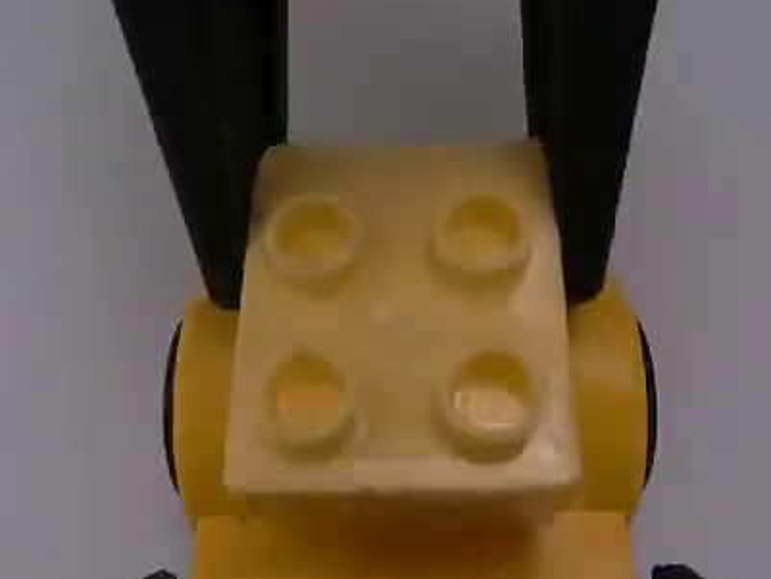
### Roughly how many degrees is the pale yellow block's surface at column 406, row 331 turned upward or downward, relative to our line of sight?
25° up

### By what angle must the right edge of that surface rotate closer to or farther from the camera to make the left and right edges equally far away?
turn it 5° farther from the camera

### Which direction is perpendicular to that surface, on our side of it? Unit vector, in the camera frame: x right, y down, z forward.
x=-0.11, y=-0.48, z=-0.87

